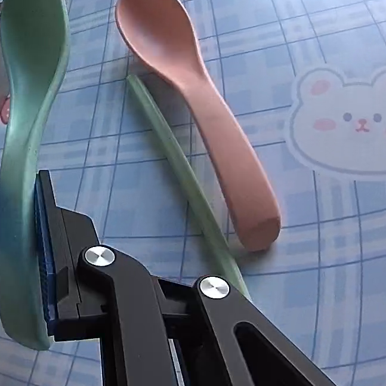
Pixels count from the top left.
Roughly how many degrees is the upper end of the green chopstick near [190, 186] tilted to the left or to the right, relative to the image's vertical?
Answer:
left by 26 degrees
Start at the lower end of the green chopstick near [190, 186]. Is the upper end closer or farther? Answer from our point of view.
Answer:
farther
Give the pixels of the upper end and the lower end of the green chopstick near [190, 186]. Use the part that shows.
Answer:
[129, 73] and [241, 302]
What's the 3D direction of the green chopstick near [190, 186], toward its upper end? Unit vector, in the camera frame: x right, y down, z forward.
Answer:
[-0.41, -0.79, 0.45]
